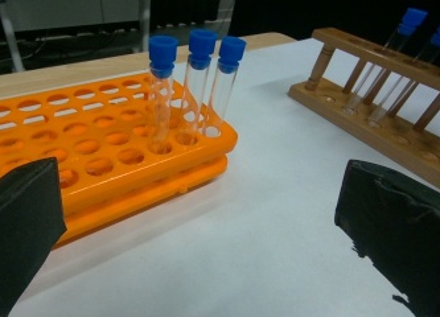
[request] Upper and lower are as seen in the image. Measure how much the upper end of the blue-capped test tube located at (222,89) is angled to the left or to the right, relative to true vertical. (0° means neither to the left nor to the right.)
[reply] to the right by 2°
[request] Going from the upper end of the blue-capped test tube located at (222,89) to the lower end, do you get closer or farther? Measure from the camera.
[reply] farther
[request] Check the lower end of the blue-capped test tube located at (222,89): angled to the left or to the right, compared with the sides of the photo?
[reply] to the left
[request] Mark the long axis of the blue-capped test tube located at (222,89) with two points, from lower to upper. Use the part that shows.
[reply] (209,136) and (236,37)
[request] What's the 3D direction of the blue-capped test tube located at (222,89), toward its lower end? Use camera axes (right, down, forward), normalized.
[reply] x=-0.24, y=0.74, z=0.63
